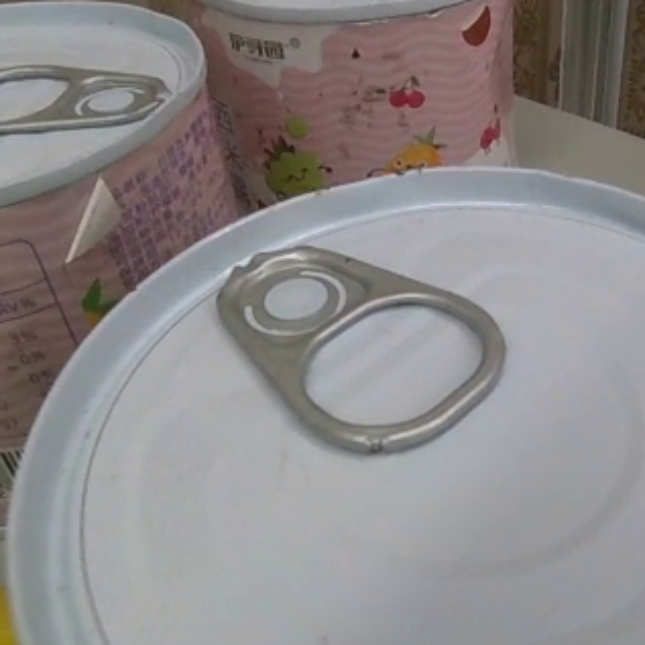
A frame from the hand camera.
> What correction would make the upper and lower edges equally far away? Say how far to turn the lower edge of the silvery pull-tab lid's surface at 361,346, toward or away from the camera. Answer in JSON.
{"turn": "away", "degrees": 47}
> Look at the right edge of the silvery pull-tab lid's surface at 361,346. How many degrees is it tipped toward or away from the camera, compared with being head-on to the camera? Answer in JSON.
{"direction": "toward", "degrees": 7}
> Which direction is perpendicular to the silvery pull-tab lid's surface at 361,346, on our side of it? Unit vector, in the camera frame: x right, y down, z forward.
(-0.11, -0.75, -0.66)
